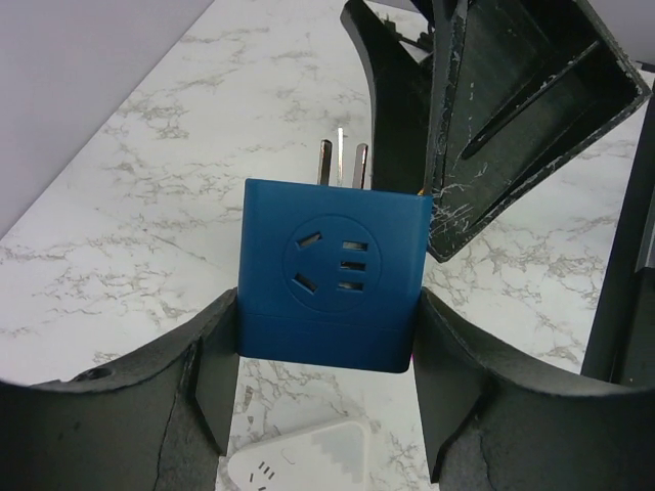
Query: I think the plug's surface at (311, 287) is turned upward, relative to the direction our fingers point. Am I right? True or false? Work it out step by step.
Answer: Normal (right, down, forward): x=-0.05, y=0.10, z=-0.99
Fingers: x=0.01, y=-0.77, z=0.64
Result: true
